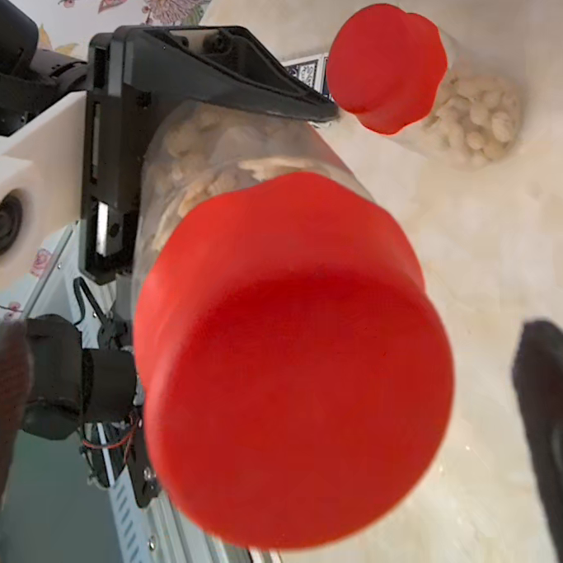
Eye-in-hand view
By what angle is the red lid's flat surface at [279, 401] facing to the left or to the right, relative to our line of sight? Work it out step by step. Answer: Normal (right, down, forward): [0.11, 0.46, -0.88]
Result: 8° to the right.
